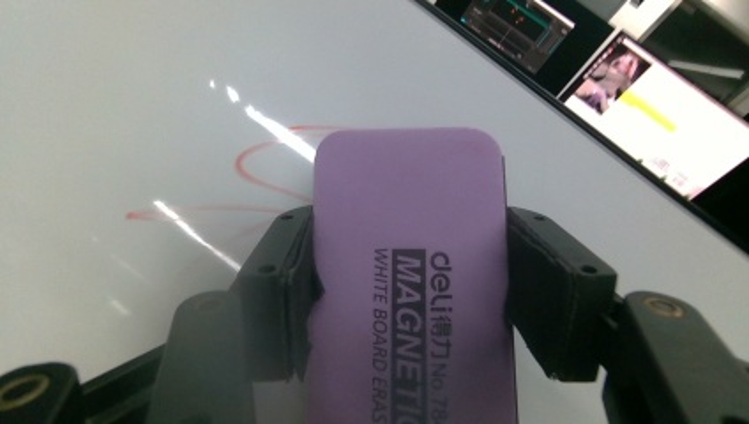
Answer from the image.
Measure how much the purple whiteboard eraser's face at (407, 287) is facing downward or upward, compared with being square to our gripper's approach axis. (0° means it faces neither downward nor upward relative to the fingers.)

23 degrees upward.

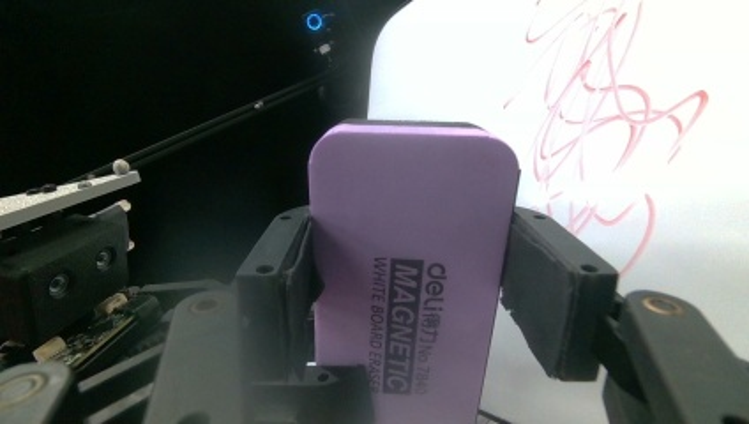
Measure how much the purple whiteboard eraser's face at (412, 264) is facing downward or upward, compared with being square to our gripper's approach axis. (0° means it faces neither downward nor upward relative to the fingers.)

10 degrees upward.

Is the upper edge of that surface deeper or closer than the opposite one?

Closer.

